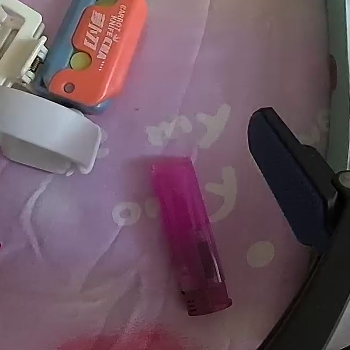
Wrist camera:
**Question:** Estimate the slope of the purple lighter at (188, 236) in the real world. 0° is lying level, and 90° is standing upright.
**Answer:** 3 degrees

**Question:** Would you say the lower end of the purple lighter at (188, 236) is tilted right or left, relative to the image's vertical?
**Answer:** Right

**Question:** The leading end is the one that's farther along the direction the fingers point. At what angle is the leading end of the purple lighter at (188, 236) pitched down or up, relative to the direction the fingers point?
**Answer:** Up by 39 degrees

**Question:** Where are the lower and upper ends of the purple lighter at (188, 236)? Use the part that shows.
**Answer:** (210, 314) and (166, 155)

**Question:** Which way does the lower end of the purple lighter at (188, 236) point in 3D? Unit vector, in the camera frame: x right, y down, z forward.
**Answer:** [0.28, 0.96, -0.10]

